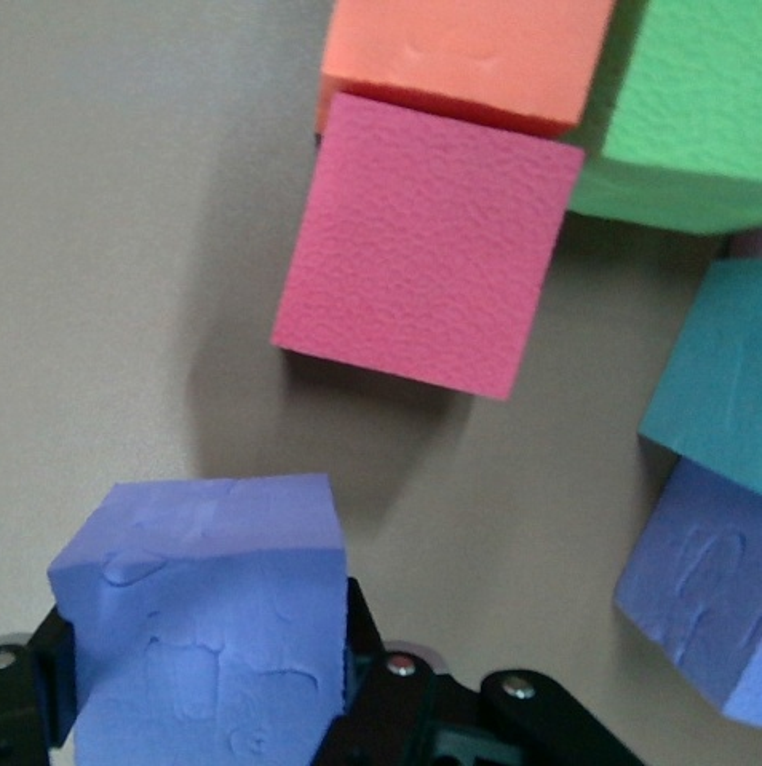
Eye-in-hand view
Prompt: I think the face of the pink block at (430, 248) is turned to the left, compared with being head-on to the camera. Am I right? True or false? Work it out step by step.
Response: Normal (right, down, forward): (0.12, 0.15, -0.98)
Result: false

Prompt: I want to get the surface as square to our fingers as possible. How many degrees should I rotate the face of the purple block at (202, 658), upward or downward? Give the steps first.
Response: Normal (right, down, forward): (0.15, 0.12, -0.98)
Fingers: (-0.20, -0.08, 0.98)
Result: turn it 2 degrees upward

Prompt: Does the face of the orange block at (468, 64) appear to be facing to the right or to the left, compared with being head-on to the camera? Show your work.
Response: Normal (right, down, forward): (0.12, 0.16, -0.98)
Result: to the right

